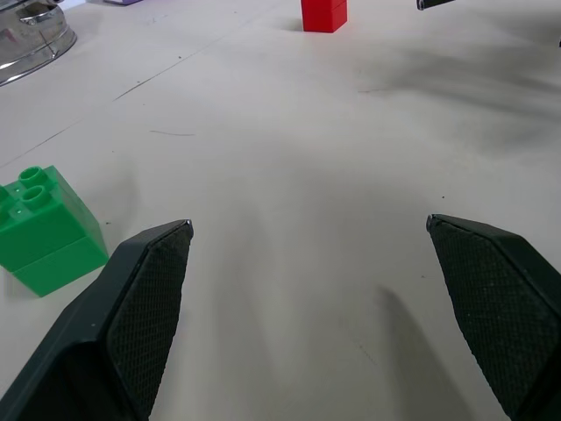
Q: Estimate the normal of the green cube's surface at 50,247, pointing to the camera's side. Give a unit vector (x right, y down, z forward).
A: (0.48, 0.58, -0.66)
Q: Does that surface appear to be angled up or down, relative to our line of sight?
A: down
